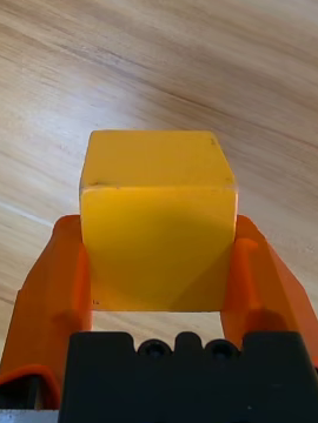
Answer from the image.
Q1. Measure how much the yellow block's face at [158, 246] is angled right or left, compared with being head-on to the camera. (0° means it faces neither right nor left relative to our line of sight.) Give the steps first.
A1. Normal (right, down, forward): (0.04, 0.47, -0.88)
Result: 3 deg right

